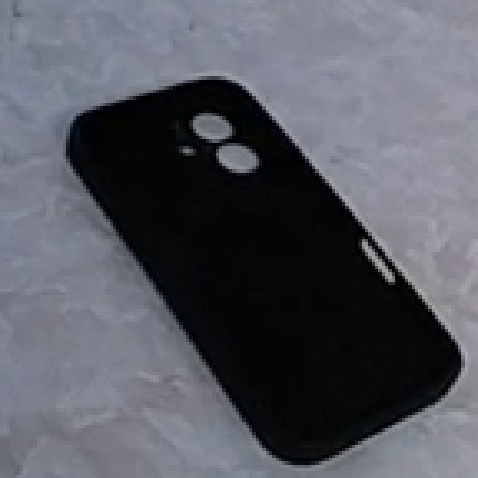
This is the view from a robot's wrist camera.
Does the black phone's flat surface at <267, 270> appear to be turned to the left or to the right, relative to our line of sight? To the right
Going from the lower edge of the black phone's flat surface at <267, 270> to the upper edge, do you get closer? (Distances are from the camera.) No
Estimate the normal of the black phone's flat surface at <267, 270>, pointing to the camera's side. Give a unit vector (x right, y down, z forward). x=0.21, y=-0.62, z=-0.76
